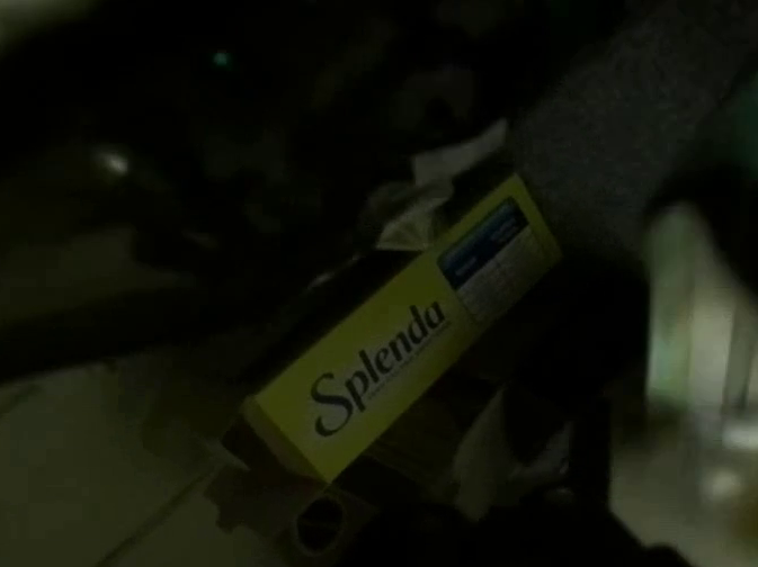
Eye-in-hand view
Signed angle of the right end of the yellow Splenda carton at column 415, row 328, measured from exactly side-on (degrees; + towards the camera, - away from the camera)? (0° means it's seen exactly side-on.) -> -18
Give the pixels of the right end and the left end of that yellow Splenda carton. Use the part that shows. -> column 544, row 206 and column 277, row 457
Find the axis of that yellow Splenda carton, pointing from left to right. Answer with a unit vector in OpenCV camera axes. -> [0.70, -0.64, 0.31]
